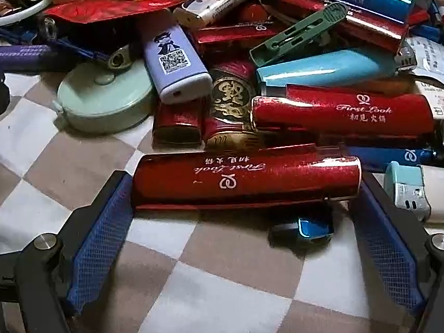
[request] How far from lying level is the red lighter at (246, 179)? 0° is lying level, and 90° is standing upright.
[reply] 8°.
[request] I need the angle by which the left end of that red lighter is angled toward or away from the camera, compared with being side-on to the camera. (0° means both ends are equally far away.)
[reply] Away from the camera by 6°.
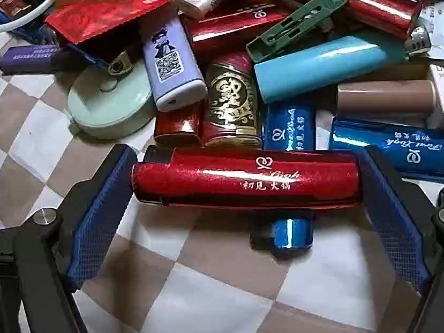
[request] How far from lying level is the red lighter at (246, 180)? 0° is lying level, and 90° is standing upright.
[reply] 9°.
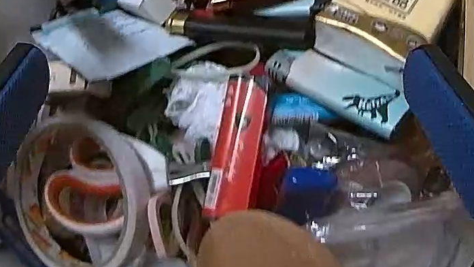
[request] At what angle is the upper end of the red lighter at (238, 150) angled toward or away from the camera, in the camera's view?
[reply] Away from the camera by 9°.
